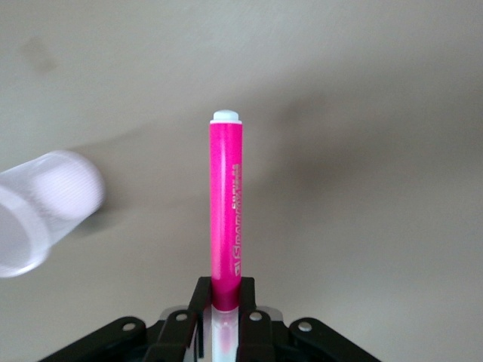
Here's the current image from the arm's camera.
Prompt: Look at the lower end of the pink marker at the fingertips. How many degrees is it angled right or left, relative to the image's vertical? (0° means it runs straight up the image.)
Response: 0°

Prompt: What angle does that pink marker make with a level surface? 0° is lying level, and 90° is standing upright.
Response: 9°

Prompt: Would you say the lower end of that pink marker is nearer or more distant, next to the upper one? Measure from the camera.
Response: more distant

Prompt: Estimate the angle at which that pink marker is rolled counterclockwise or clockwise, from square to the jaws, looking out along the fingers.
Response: 2° clockwise

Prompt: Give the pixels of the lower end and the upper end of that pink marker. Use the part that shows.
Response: (x=226, y=310) and (x=226, y=110)

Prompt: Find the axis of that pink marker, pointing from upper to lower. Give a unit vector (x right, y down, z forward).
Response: [-0.01, 0.97, 0.25]

